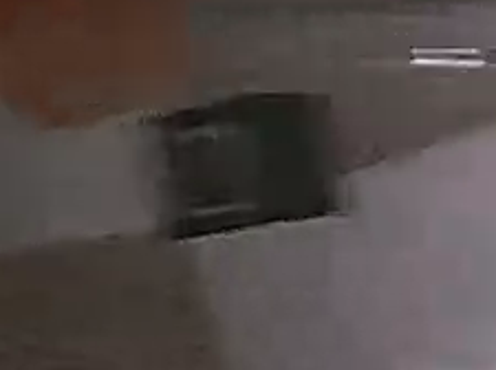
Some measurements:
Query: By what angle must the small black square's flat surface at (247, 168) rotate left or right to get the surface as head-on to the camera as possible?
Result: turn it left by 4°
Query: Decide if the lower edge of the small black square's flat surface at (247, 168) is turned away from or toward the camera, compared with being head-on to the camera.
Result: away from the camera
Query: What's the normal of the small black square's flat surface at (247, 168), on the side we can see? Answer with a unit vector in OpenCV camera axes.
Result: (0.07, 0.18, -0.98)
